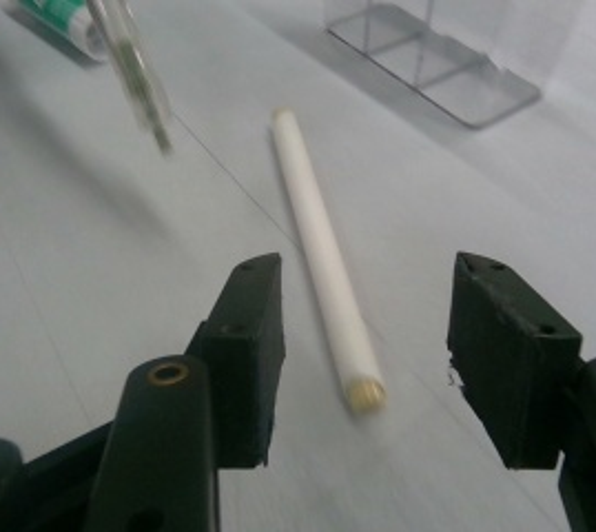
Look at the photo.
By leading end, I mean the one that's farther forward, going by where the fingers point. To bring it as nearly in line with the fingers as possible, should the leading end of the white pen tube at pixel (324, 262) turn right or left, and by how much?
Turn it right by 16°
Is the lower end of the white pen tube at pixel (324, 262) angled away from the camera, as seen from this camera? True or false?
False
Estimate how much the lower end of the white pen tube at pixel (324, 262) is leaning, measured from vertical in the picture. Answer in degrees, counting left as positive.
-17
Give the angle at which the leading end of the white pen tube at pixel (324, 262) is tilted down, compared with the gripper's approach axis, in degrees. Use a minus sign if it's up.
-34
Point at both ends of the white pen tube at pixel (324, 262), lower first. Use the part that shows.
(370, 414) and (277, 109)
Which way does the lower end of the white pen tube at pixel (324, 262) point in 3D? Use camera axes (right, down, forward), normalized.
(0.20, 0.77, -0.61)
